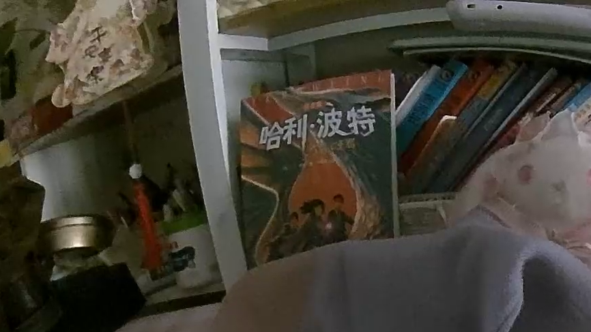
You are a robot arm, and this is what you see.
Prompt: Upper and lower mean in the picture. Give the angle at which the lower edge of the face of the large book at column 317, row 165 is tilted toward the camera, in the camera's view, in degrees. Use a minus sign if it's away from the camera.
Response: 5

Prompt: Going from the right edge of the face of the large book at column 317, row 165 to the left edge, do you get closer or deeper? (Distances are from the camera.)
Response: Deeper

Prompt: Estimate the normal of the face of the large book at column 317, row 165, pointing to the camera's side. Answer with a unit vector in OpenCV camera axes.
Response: (-0.53, -0.07, -0.84)

